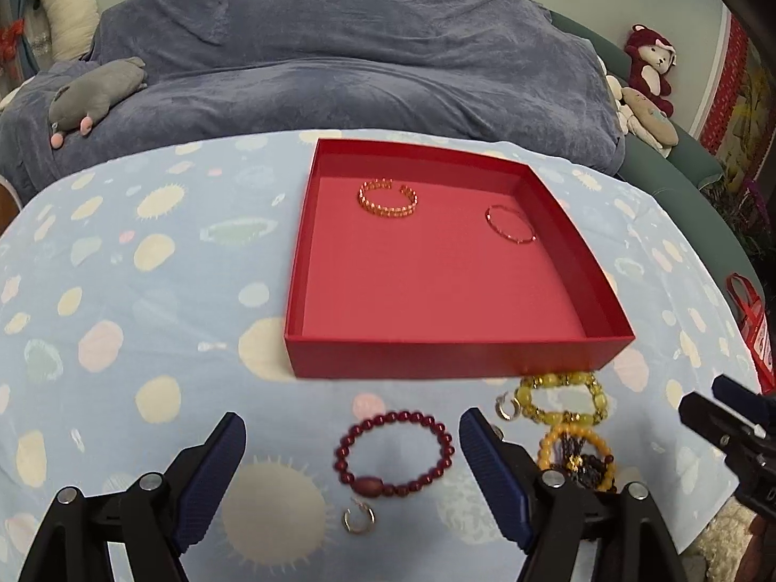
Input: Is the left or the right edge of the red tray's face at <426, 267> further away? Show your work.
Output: Normal (right, down, forward): x=0.14, y=-0.64, z=-0.76
Result: the right edge
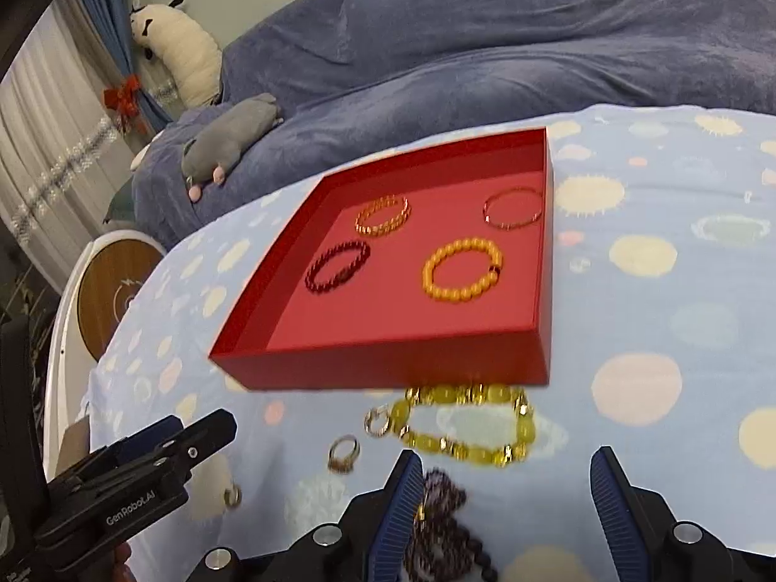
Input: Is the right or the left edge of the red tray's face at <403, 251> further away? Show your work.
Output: Normal (right, down, forward): x=-0.42, y=-0.68, z=-0.60
Result: the left edge
